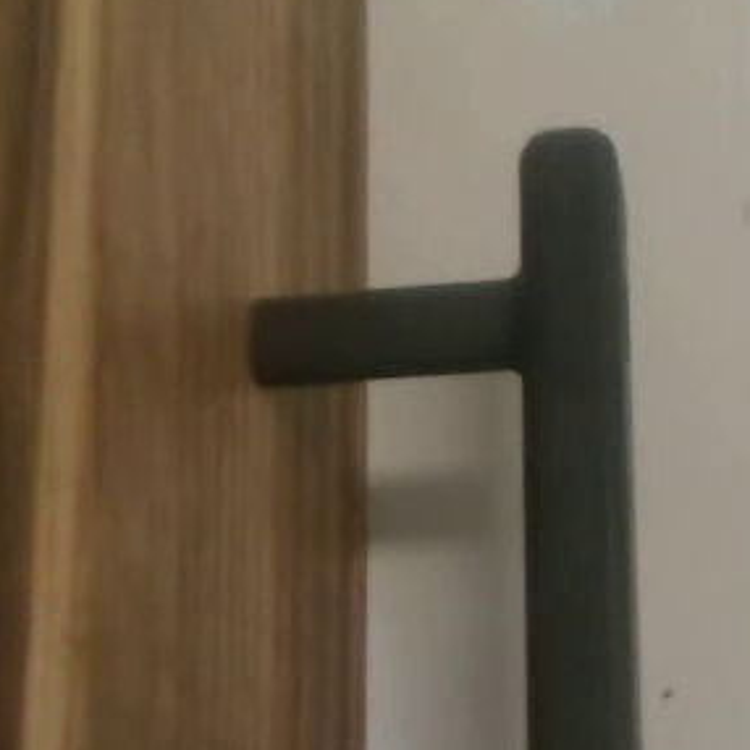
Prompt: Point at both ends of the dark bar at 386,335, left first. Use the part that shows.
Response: 252,344 and 518,326

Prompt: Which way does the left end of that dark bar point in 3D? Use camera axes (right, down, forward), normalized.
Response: x=-0.97, y=0.07, z=0.22

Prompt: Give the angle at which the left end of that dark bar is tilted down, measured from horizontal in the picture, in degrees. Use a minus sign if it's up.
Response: 4

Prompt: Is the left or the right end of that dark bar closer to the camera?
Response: right

